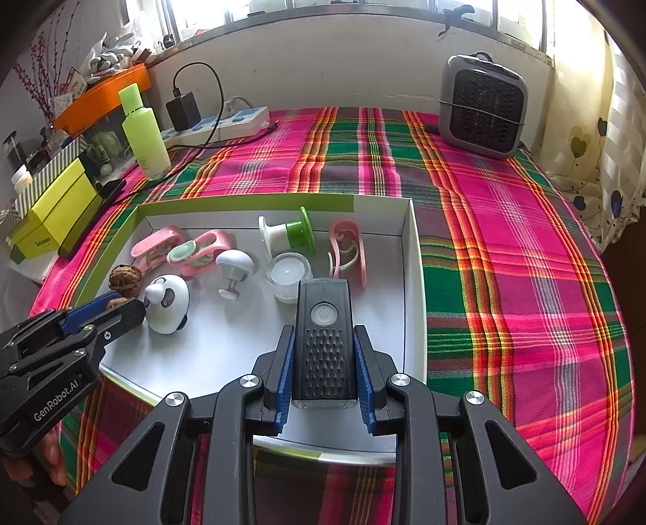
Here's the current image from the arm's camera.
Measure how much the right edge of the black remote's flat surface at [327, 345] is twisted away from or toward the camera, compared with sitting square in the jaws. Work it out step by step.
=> Normal (right, down, forward): (-0.06, -0.63, -0.77)
Line between the fingertips: (1.00, 0.00, 0.01)
Result: 4 deg toward the camera
